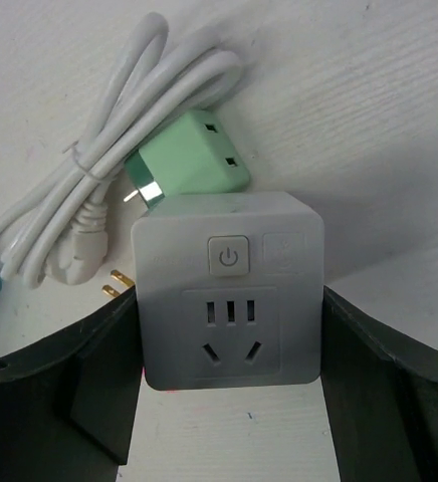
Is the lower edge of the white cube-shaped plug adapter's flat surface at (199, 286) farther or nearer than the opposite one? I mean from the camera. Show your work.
Normal (right, down, forward): (-0.05, 0.17, -0.98)
Result: Farther.
